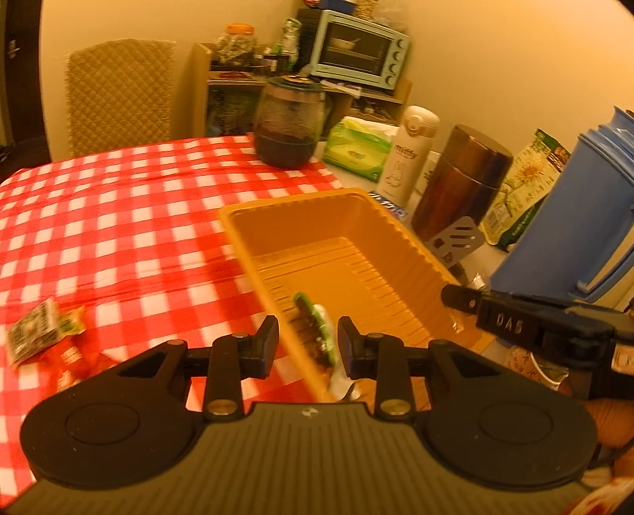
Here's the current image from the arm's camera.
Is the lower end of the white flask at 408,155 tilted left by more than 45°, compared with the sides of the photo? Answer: no
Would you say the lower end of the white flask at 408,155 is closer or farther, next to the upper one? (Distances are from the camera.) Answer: farther
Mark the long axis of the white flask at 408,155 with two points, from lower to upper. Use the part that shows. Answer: 389,201 and 425,109
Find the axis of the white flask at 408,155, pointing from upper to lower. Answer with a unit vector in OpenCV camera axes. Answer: [-0.22, 0.71, 0.67]
